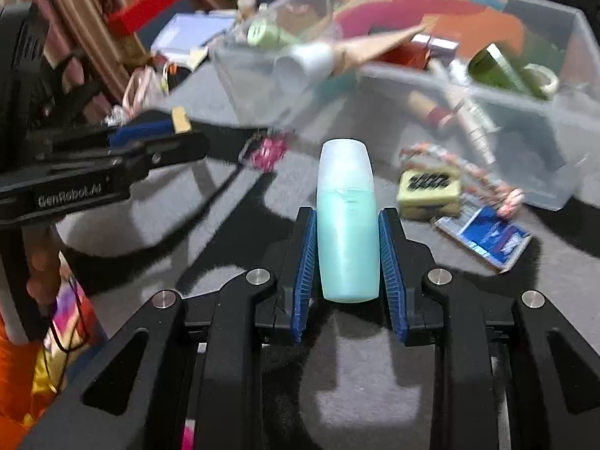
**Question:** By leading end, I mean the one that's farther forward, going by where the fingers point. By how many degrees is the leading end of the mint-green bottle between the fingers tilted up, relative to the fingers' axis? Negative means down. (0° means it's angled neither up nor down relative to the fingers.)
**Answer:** 37

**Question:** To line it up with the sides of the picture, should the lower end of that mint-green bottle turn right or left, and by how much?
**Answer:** turn it 3° left

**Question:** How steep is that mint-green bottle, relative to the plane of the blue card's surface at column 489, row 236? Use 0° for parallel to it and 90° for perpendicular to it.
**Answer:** 7°

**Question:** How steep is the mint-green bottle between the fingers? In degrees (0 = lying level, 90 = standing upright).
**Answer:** 9°

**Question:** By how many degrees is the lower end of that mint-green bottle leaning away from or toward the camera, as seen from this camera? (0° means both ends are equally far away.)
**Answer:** 25° toward

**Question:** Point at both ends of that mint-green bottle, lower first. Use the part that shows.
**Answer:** column 352, row 304 and column 343, row 138

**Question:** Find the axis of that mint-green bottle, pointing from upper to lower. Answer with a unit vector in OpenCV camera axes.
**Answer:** [-0.03, 0.92, -0.38]

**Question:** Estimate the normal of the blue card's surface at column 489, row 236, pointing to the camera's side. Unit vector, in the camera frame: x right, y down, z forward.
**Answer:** [-0.28, -0.48, -0.83]

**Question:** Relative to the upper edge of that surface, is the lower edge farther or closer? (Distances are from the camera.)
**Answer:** closer

